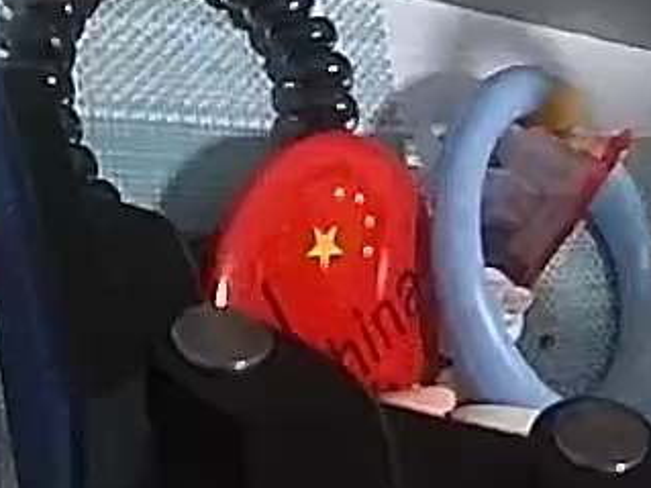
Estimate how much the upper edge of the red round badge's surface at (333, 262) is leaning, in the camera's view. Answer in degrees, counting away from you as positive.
1
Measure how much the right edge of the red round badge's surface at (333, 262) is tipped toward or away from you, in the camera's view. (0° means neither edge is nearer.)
away by 45°
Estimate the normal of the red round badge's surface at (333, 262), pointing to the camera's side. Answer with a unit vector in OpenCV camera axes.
(0.70, -0.02, -0.71)
